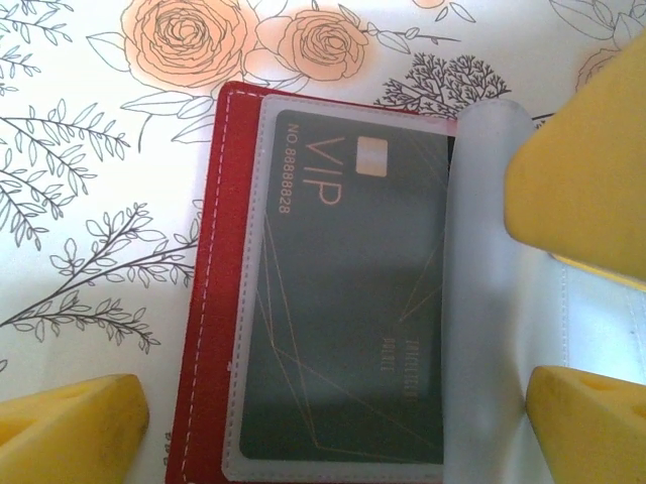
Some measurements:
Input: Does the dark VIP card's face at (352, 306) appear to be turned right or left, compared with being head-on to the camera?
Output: right
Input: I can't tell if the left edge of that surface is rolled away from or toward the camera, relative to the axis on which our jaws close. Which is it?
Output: toward
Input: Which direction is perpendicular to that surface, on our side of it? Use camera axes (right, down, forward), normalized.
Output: (0.12, -0.19, -0.97)
